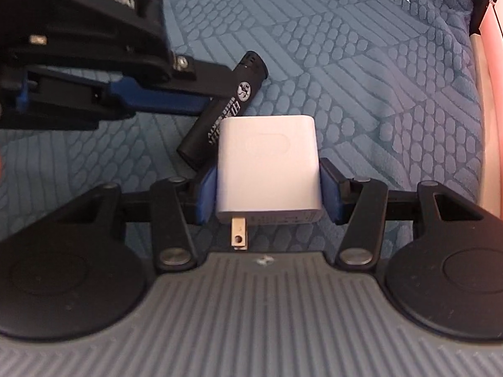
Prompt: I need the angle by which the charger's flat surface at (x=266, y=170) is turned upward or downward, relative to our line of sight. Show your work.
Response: Normal (right, down, forward): (-0.06, -0.26, -0.96)
Result: 18° up.

